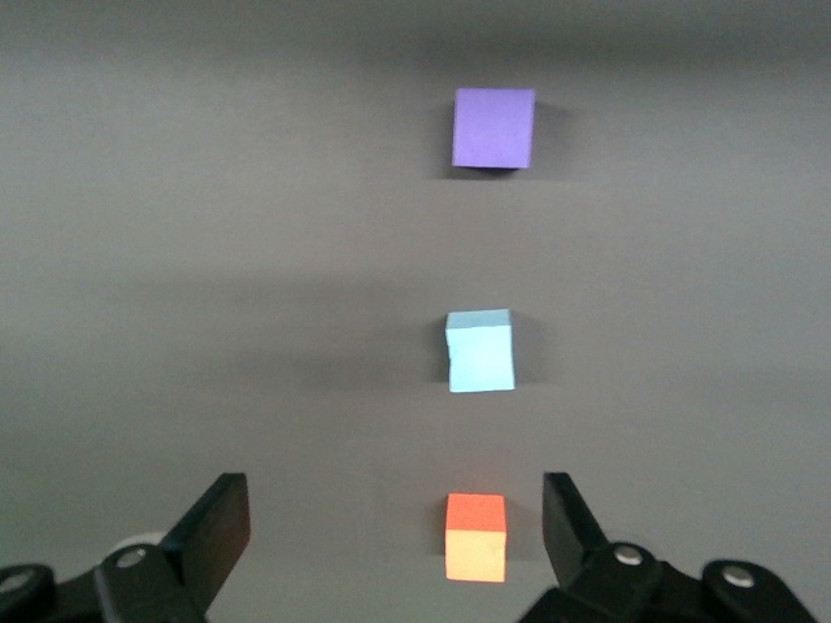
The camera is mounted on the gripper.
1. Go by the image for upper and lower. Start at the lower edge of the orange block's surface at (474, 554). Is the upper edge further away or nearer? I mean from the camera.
nearer
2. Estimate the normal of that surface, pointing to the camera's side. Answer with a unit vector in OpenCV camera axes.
x=-0.16, y=0.19, z=-0.97
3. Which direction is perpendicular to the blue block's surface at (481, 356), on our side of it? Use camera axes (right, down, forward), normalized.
x=-0.12, y=0.24, z=-0.96
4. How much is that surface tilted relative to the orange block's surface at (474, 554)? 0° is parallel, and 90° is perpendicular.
4°
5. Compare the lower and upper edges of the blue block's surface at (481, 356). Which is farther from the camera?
the lower edge
